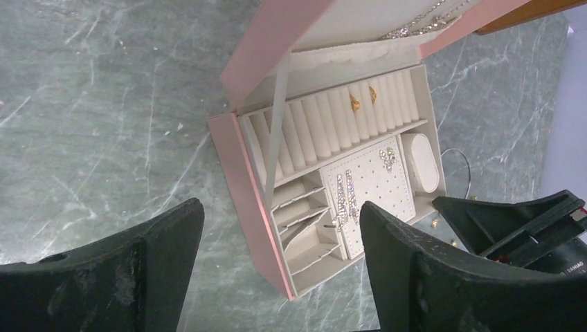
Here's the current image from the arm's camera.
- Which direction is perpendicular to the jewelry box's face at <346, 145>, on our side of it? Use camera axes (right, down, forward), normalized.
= x=0.50, y=-0.04, z=-0.86
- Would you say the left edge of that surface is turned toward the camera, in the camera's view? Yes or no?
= yes
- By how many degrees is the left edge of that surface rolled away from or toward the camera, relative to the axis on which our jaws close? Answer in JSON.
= {"direction": "toward", "degrees": 30}
